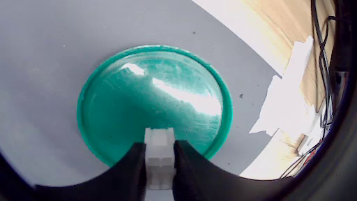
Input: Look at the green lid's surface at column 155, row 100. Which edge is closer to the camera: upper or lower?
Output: upper
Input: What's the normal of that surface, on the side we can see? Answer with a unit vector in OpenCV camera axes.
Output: [0.15, 0.24, -0.96]
